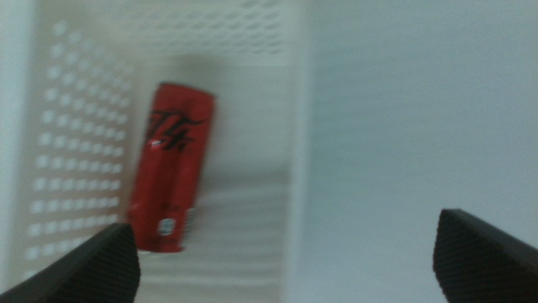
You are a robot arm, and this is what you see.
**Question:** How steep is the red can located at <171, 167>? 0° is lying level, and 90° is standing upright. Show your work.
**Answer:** Ends: upper <188, 87>; lower <153, 251>
Axis, lower to upper (right, down, forward): (0.15, -0.96, 0.23)
Up: (-0.08, -0.09, -0.99)
Result: 9°

